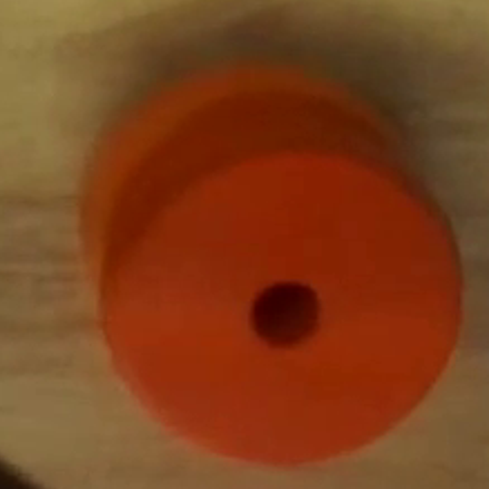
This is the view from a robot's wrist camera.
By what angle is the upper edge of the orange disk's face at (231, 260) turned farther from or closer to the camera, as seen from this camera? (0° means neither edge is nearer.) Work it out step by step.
Normal (right, down, forward): (0.17, 0.43, -0.89)
Result: Closer by 26 degrees
